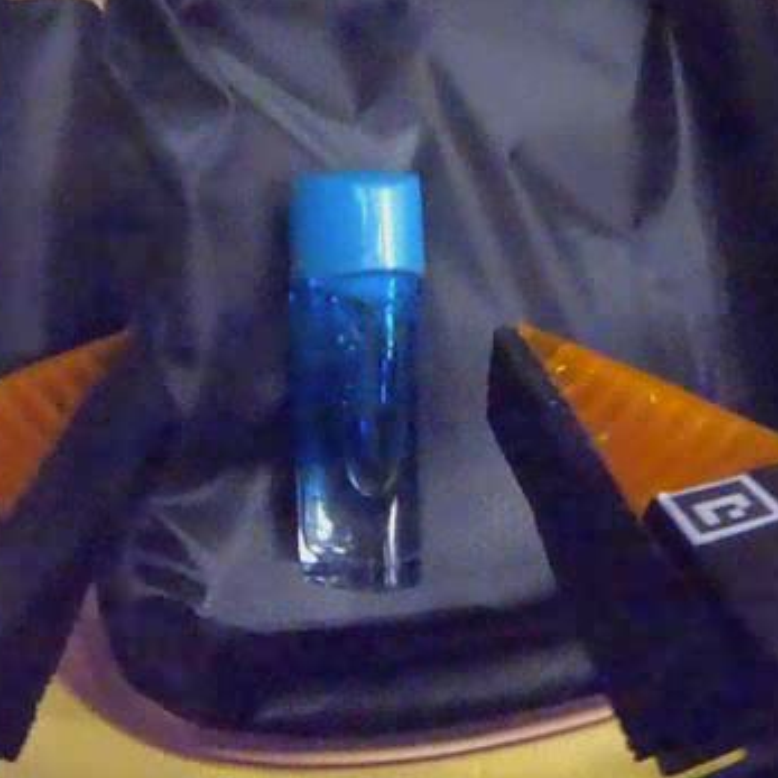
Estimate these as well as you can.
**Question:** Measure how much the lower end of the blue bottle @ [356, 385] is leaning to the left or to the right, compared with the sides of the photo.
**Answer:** 1 degree to the left

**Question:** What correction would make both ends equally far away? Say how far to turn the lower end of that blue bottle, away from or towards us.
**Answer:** turn it 12 degrees towards us

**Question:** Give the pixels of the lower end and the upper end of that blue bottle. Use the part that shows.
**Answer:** [353, 590] and [358, 171]

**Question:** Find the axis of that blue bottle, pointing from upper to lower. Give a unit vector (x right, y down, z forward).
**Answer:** (0.00, 0.98, 0.19)

